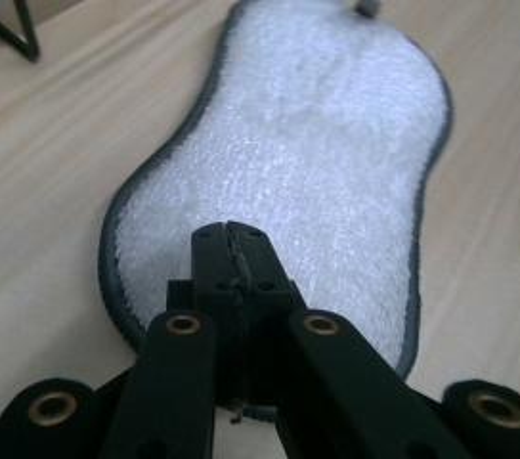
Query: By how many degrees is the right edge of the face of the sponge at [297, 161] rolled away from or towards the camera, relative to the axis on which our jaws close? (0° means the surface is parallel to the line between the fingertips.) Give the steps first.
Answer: Normal (right, down, forward): (0.25, -0.41, -0.88)
Line between the fingertips: (0.99, 0.00, 0.17)
Result: 6 degrees away
